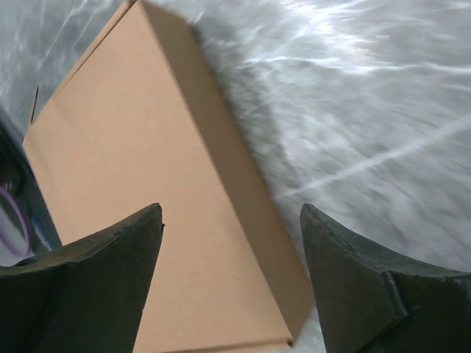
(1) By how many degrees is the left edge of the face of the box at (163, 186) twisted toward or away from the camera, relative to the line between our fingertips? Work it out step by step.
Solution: Normal (right, down, forward): x=-0.49, y=0.18, z=-0.85
Line between the fingertips: x=1.00, y=0.00, z=-0.03
Result: away by 28 degrees
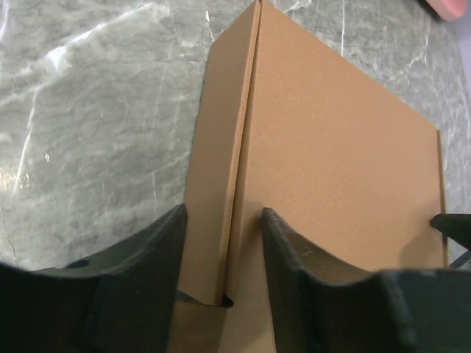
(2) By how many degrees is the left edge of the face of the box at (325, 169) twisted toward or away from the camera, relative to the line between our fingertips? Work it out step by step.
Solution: Normal (right, down, forward): x=0.57, y=-0.13, z=-0.81
Line between the fingertips: x=1.00, y=0.01, z=0.00
Result: toward by 35 degrees
